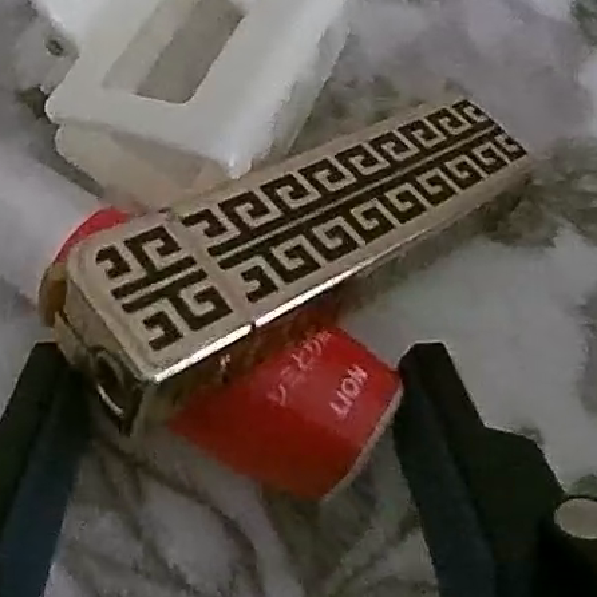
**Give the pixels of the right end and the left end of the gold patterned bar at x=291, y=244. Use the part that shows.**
x=512, y=124 and x=67, y=359

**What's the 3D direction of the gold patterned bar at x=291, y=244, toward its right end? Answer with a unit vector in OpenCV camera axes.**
[0.72, -0.42, 0.56]

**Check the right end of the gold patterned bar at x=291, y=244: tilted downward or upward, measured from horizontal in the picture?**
up

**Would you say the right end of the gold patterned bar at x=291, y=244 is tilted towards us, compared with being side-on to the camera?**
no

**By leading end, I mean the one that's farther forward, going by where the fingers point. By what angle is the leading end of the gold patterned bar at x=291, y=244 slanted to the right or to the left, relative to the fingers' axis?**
right by 51°

